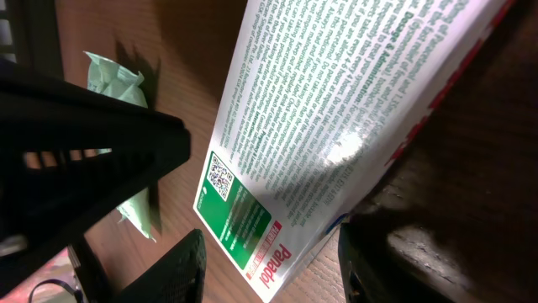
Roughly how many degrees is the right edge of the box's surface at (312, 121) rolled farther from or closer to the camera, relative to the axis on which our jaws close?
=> 41 degrees closer to the camera
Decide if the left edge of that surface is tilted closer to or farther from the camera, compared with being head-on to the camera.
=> farther from the camera
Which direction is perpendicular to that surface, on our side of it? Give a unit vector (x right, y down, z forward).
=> [-0.66, 0.16, -0.73]
